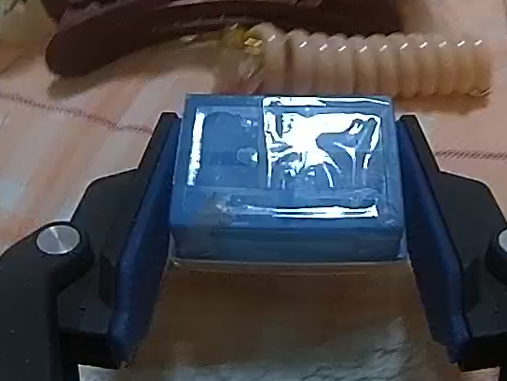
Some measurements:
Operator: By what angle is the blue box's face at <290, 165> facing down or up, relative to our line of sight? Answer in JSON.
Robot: {"direction": "up", "degrees": 28}
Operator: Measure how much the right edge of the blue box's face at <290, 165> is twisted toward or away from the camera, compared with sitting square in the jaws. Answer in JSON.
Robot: {"direction": "away", "degrees": 2}
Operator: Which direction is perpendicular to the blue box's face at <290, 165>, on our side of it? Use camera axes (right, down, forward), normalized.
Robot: (-0.01, -0.43, -0.90)
